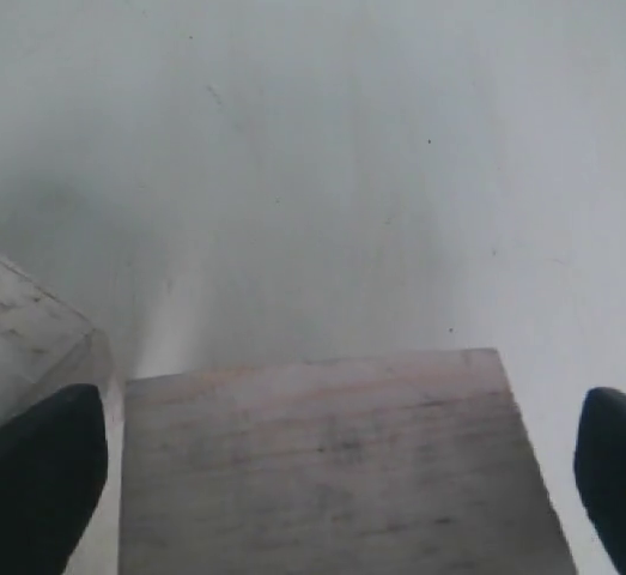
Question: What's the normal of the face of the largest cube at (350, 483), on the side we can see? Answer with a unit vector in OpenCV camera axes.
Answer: (0.11, -0.53, -0.84)

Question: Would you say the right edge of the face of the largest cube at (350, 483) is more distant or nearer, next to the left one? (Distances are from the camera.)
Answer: More distant

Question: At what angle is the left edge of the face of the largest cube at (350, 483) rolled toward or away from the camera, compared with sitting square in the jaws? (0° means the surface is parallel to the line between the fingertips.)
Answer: Toward by 7°

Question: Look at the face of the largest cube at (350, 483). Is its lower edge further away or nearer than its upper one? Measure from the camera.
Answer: Nearer

